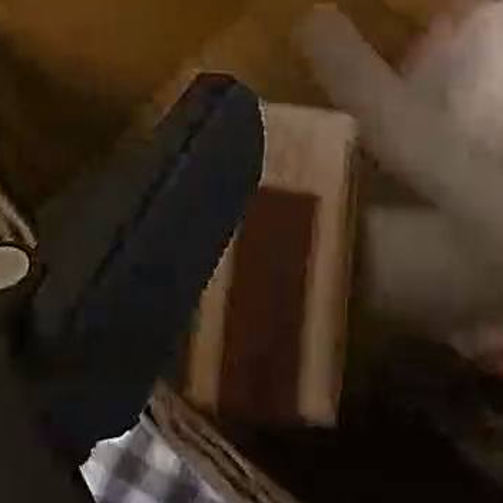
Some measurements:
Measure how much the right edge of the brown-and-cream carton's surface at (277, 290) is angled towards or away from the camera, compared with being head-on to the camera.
7° towards the camera
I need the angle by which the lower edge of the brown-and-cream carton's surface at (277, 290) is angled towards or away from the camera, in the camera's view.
14° towards the camera
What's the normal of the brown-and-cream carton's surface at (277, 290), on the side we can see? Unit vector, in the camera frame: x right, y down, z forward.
[-0.14, -0.28, -0.95]
